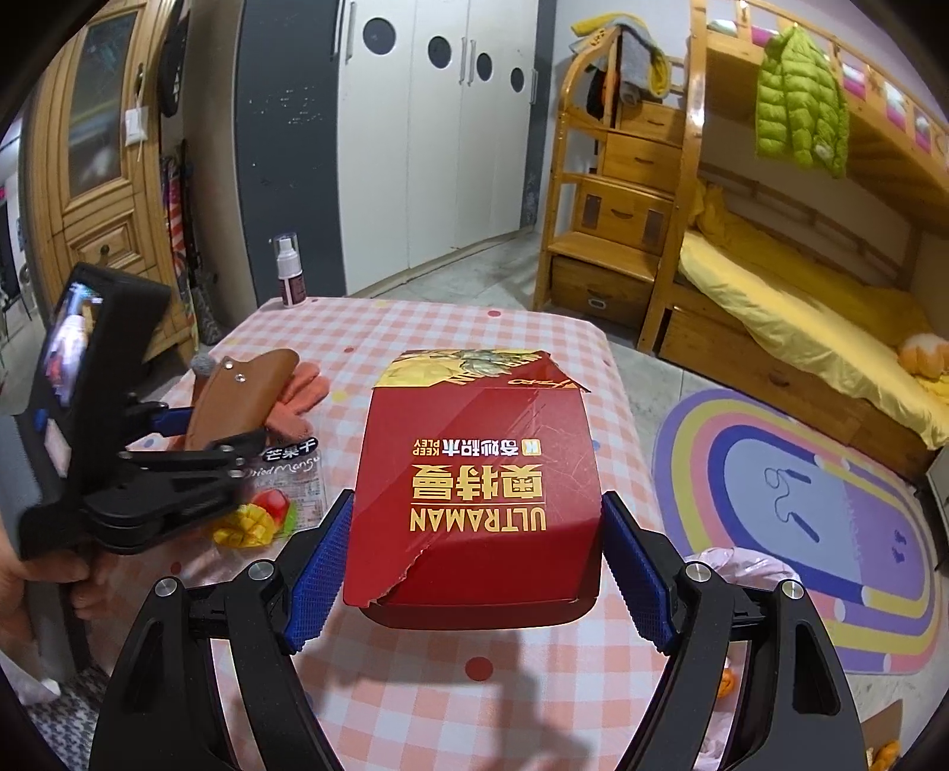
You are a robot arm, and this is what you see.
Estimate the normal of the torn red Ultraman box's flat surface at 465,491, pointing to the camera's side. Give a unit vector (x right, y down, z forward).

[0.02, -0.64, -0.77]

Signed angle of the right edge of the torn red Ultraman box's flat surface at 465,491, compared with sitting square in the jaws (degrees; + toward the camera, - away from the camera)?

-2

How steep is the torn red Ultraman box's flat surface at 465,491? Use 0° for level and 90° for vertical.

15°

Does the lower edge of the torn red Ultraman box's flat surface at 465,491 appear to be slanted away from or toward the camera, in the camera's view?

toward

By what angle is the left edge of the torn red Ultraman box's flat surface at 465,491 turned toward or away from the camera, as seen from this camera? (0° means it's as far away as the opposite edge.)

0°

